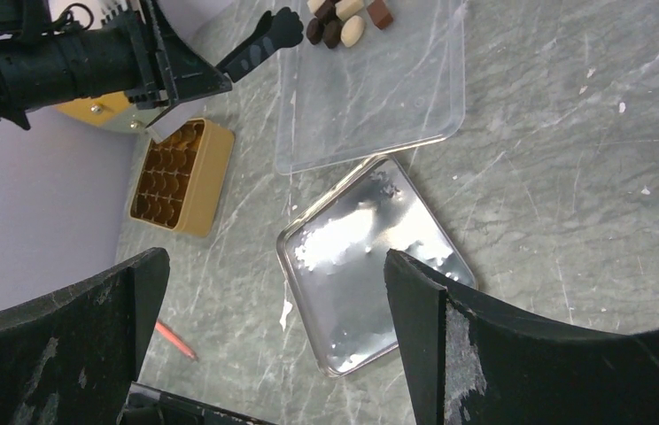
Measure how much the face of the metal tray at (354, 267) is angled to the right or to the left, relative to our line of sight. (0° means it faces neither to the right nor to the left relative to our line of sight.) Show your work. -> Normal (right, down, forward): [-0.60, -0.23, -0.77]
Result: 33 degrees left.
